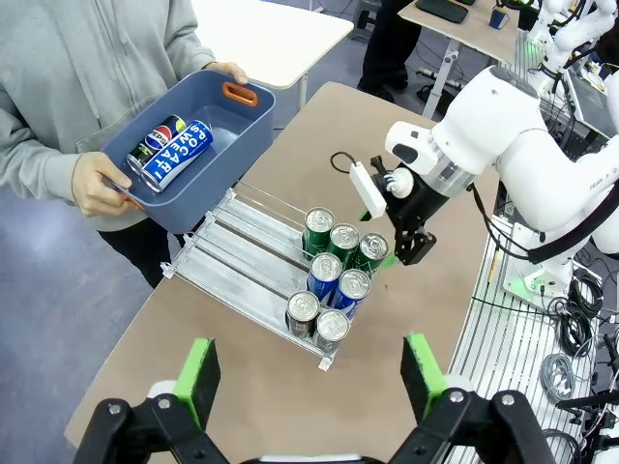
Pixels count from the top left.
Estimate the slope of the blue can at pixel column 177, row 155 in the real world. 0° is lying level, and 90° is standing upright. 1 deg
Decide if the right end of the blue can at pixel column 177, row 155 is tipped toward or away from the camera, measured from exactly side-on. away
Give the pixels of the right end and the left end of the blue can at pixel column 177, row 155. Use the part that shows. column 207, row 127 and column 147, row 184
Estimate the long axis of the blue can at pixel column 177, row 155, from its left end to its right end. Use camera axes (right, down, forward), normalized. x=0.53, y=-0.72, z=0.44
